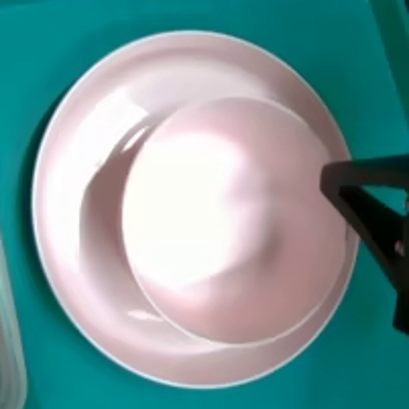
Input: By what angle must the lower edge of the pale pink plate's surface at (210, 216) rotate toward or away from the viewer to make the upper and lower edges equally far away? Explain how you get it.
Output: Normal (right, down, forward): (0.37, -0.11, -0.92)
Result: turn it 6 degrees away from the viewer
